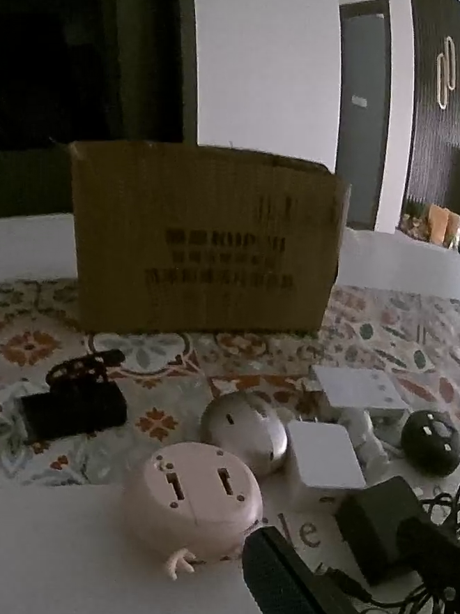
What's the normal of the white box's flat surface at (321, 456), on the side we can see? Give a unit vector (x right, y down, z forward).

x=0.16, y=-0.88, z=-0.45

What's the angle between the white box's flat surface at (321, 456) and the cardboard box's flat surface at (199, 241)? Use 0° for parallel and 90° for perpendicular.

90 degrees

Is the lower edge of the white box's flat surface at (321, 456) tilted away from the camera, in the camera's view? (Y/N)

N

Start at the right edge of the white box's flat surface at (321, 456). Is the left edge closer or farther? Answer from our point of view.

Closer

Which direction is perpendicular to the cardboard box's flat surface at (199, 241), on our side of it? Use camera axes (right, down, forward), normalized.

x=0.26, y=0.48, z=-0.84

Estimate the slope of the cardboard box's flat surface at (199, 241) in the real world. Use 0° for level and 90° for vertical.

89 degrees

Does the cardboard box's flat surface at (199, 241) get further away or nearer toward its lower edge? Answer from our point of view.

Further away

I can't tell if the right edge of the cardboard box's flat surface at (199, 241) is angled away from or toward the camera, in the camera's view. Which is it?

Away

